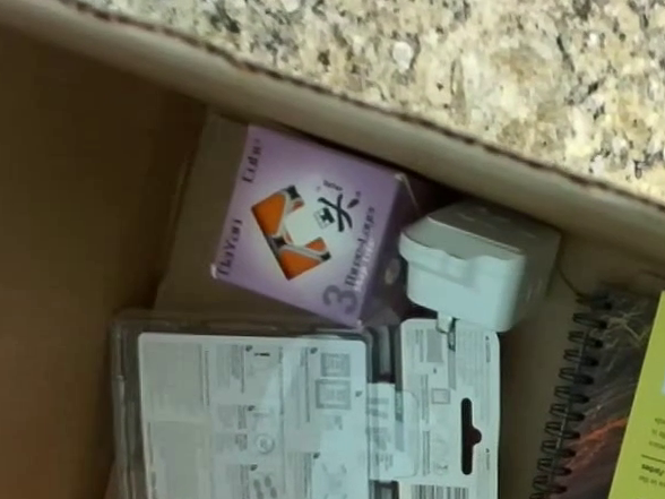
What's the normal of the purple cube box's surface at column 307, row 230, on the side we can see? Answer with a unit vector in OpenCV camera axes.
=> (-0.46, -0.04, -0.89)
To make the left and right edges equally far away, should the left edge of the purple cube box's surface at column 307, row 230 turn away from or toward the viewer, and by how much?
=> turn it toward the viewer by 29°
